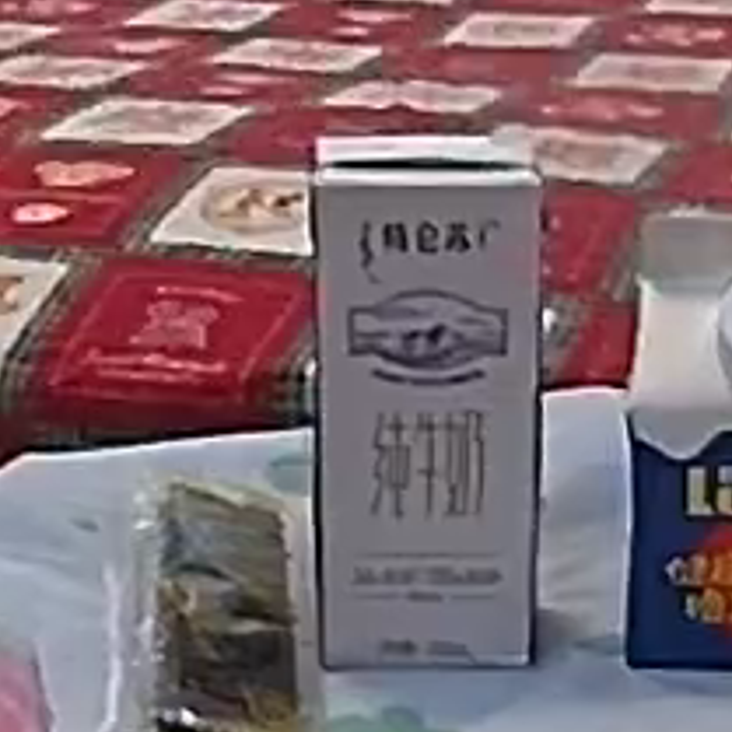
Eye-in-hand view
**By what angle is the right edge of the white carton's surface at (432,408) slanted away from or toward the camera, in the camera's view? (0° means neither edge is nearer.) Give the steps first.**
Normal (right, down, forward): x=-0.01, y=0.36, z=-0.93
Result: Away from the camera by 1 degree

